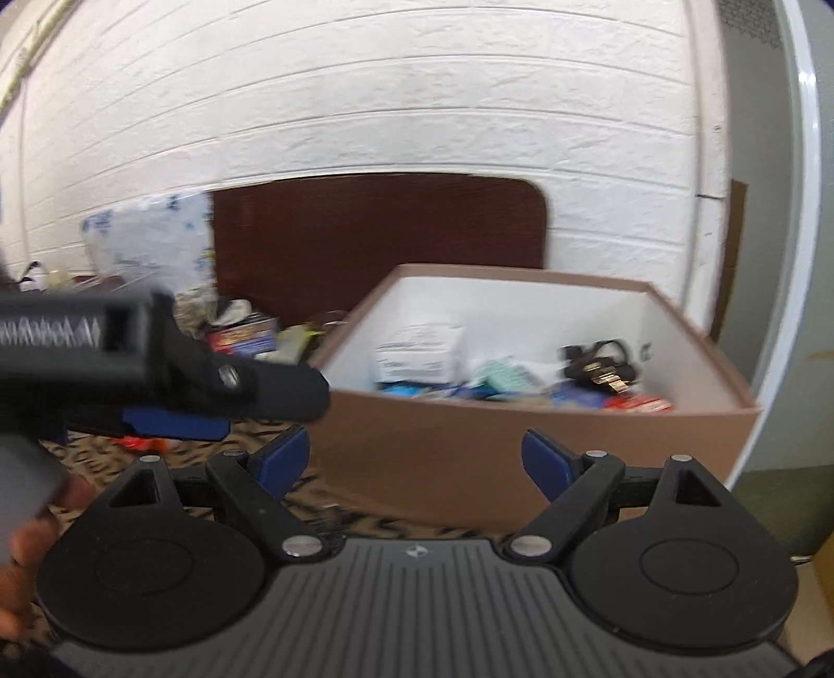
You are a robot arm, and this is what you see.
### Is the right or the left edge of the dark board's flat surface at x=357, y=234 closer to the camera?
right

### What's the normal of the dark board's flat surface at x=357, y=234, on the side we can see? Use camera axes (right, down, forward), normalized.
x=-0.27, y=0.36, z=-0.89

